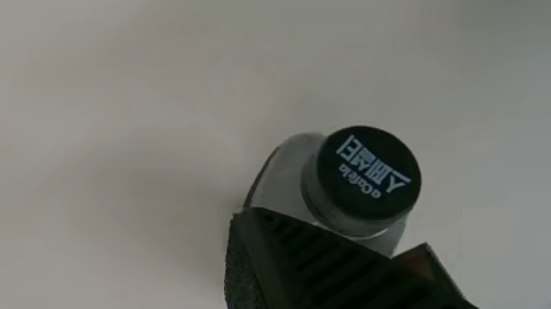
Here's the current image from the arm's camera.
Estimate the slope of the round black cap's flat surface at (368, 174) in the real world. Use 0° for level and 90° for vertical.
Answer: 1 degree
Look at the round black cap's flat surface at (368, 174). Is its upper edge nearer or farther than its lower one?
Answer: farther
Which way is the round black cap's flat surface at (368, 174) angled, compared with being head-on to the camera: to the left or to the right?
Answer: right
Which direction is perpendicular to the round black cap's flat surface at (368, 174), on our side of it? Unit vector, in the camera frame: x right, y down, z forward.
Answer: [0.23, -0.36, -0.91]
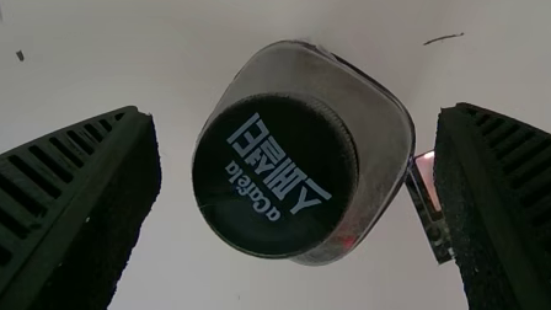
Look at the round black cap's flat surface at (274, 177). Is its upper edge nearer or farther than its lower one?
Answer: nearer
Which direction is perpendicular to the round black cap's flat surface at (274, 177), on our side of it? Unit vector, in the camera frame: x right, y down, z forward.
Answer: [-0.19, 0.15, -0.97]
